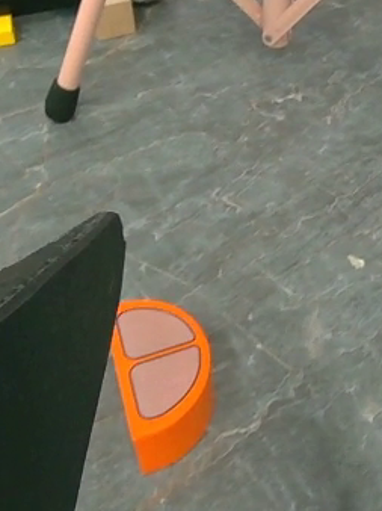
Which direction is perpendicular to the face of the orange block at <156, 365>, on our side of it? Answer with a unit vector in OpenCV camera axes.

(-0.09, -0.64, -0.76)

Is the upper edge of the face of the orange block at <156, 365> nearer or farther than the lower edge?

Farther

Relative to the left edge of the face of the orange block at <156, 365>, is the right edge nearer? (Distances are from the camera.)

Yep

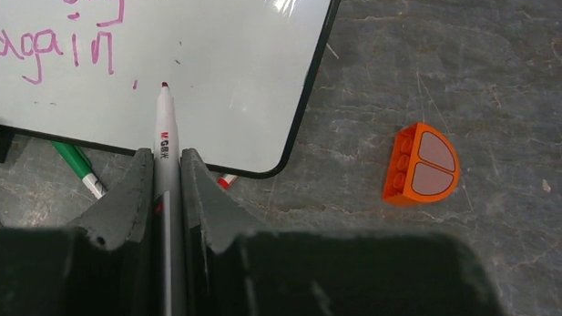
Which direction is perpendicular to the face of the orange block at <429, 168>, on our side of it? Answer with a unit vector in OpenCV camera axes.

(0.28, -0.24, -0.93)

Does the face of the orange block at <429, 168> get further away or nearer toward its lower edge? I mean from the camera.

Nearer

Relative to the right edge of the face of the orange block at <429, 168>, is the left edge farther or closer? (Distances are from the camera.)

Closer

